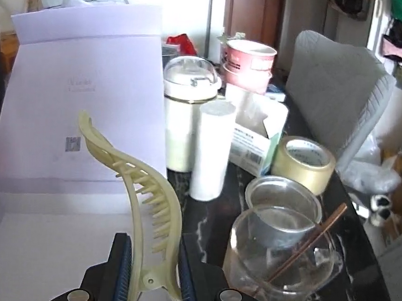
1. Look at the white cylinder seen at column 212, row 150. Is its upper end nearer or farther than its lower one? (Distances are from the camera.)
nearer
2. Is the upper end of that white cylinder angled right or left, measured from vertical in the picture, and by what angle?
7° right
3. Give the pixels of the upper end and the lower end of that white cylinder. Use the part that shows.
column 217, row 99 and column 205, row 201
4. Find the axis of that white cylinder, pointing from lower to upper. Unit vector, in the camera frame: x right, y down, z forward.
x=0.08, y=-0.84, z=-0.53
